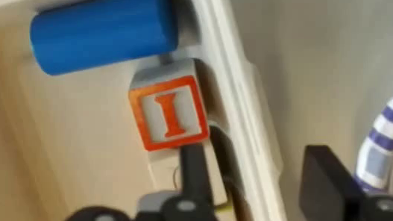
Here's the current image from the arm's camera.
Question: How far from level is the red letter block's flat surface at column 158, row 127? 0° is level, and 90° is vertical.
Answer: 6 degrees

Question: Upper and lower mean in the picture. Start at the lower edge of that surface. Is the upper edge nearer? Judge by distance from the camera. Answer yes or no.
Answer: yes

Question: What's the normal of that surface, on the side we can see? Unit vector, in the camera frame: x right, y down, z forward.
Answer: [-0.04, 0.38, -0.92]

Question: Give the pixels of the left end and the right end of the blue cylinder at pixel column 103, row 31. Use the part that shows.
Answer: column 31, row 47 and column 174, row 16

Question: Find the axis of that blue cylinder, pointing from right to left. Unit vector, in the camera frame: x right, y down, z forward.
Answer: [-0.97, 0.16, 0.19]

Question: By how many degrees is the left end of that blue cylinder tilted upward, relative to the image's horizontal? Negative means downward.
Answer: -12

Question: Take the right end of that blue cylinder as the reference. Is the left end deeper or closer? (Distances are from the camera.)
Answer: deeper

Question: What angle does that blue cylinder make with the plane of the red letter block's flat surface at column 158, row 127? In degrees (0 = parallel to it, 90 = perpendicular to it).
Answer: 4 degrees

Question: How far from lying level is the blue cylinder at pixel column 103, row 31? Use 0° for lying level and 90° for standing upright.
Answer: 0 degrees

